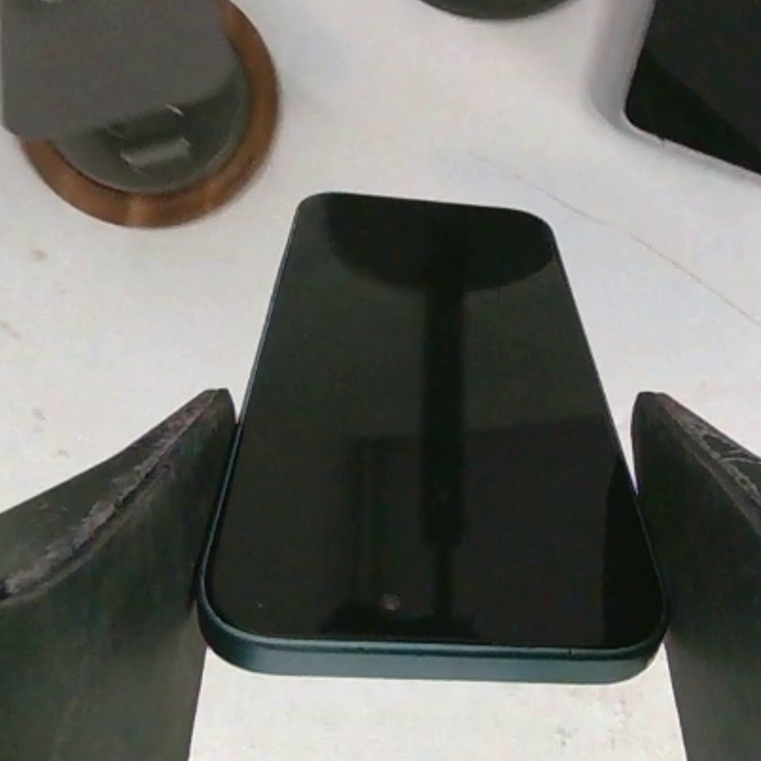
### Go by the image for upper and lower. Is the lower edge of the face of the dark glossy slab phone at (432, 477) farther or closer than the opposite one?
closer

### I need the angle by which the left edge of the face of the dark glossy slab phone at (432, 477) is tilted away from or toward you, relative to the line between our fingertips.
toward me by 7 degrees

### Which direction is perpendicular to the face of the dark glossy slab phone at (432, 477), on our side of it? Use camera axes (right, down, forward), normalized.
[0.06, -0.76, -0.65]

